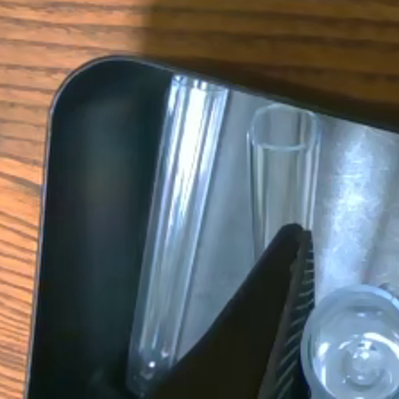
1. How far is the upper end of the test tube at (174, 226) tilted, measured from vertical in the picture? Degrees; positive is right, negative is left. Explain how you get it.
Ends: upper (198, 78); lower (147, 396)
Result: 9
